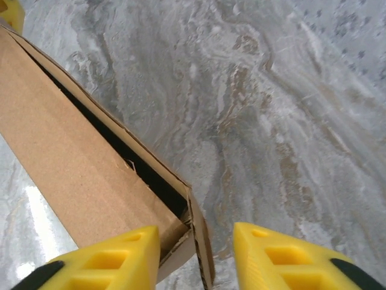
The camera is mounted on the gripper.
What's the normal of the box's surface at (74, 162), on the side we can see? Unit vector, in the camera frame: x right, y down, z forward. x=-0.16, y=-0.31, z=-0.94
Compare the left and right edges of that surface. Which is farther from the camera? the left edge
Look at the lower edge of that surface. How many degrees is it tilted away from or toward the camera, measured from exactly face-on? 18 deg toward the camera
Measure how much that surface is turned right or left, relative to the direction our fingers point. 11 deg left
